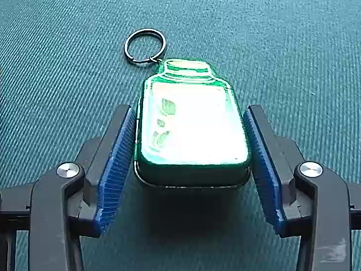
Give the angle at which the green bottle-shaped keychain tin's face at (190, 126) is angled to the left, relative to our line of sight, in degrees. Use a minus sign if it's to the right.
1
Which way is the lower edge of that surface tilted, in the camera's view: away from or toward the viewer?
Toward.
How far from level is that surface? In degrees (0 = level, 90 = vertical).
4 degrees.
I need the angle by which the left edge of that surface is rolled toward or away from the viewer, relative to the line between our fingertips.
1 degree away.
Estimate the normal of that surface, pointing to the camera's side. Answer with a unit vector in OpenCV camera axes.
(-0.04, -0.40, -0.91)
